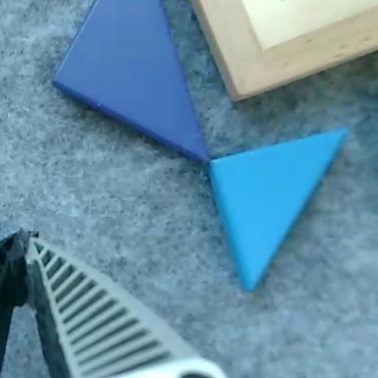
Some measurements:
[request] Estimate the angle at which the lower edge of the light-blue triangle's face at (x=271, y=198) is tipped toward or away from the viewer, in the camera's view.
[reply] 2 degrees toward
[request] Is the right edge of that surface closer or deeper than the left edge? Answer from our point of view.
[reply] deeper
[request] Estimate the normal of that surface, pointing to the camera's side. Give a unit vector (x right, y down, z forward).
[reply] (0.12, -0.06, -0.99)
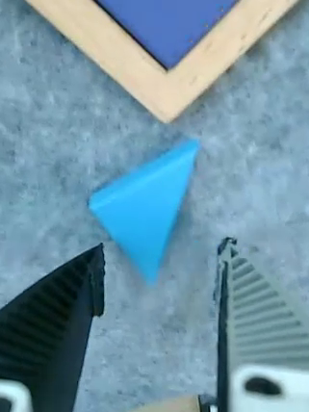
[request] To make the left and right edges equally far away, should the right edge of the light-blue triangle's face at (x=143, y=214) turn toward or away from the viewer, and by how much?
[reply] turn it 3 degrees toward the viewer
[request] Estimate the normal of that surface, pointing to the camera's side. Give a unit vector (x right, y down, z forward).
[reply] (0.06, 0.53, -0.85)
